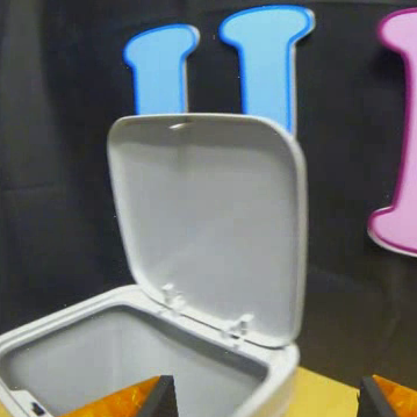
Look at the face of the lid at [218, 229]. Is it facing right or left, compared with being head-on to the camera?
left
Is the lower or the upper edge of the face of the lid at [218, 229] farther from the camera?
lower
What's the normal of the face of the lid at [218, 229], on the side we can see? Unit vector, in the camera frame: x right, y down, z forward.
(-0.64, 0.25, -0.73)
